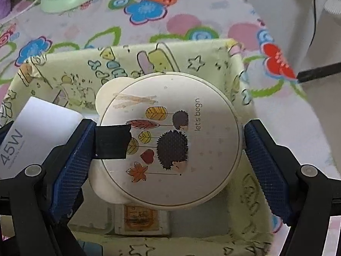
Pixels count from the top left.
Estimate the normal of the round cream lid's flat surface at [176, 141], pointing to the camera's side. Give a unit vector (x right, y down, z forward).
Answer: x=-0.01, y=-0.32, z=-0.95
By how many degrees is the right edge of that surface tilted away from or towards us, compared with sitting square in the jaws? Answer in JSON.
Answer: {"direction": "towards", "degrees": 1}
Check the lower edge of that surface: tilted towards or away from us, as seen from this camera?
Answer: towards
